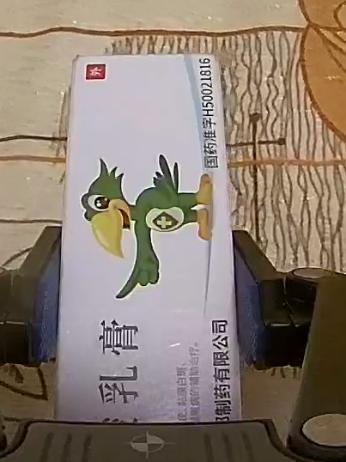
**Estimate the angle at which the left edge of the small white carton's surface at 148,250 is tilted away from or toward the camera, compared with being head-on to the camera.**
3° away

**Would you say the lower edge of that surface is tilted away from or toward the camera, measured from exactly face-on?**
Toward

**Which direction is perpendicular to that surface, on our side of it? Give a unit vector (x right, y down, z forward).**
x=-0.01, y=-0.34, z=-0.94

